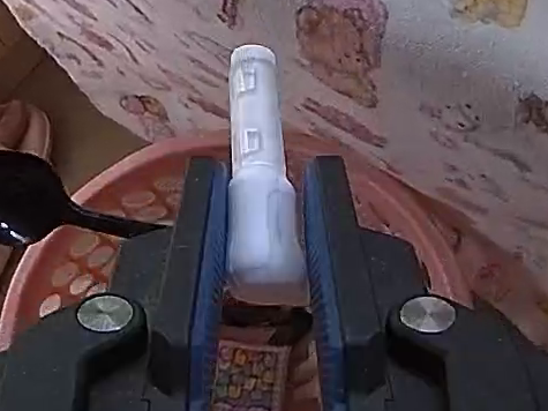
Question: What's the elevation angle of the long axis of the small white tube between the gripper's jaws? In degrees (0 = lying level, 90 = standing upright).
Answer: 18°

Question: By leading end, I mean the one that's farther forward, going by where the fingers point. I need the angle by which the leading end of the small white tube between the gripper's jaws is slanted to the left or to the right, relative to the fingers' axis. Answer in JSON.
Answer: {"direction": "left", "degrees": 5}

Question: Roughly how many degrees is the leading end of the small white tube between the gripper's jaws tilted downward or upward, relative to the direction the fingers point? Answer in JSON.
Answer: {"direction": "up", "degrees": 20}

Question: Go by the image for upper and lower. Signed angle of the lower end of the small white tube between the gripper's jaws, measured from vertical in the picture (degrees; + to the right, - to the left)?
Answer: 5

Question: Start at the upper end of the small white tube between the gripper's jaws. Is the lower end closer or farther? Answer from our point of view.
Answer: closer

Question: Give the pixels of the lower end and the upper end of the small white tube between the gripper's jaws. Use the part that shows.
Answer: column 273, row 307 and column 248, row 45

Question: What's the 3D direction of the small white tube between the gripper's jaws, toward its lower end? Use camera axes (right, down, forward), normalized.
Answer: [0.08, 0.78, -0.62]

